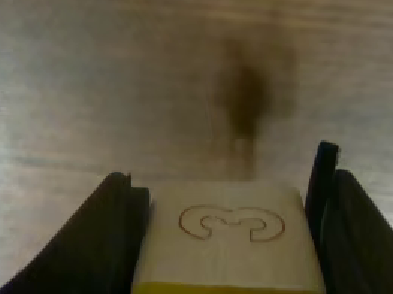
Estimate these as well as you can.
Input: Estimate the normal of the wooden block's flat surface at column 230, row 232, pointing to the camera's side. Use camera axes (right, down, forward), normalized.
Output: x=-0.03, y=-0.88, z=-0.48
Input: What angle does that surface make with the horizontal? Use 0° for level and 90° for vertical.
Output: 89°
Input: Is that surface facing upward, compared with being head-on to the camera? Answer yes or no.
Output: yes
